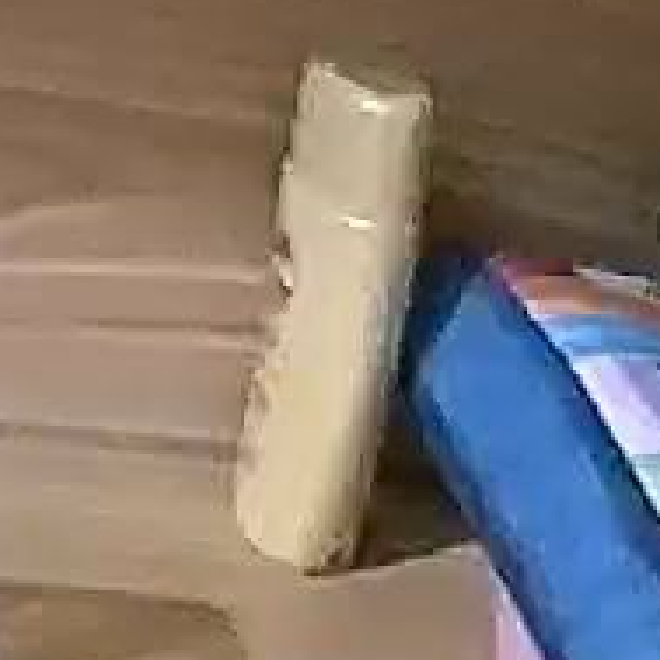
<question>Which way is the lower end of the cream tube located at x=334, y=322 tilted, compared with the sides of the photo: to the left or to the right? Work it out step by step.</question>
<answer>Ends: lower x=284, y=571; upper x=373, y=73
Result: left</answer>
